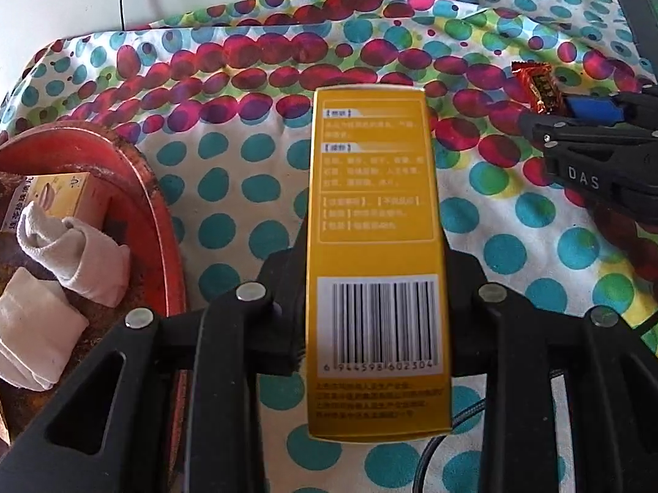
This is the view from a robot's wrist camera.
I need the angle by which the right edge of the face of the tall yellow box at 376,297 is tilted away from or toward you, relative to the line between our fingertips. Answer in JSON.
{"direction": "none", "degrees": 0}

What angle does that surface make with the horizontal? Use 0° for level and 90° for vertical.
13 degrees

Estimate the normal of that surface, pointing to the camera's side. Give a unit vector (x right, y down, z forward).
(-0.09, -0.21, -0.97)

